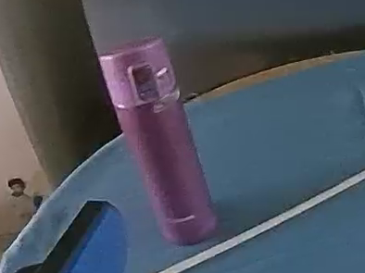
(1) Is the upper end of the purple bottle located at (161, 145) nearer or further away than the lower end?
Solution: Nearer
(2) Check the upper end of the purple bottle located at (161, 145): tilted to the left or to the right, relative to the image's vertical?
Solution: To the left
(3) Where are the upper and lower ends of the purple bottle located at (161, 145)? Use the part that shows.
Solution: (127, 45) and (199, 243)
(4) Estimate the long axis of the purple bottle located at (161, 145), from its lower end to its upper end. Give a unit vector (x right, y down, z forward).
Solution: x=-0.27, y=-0.80, z=-0.54
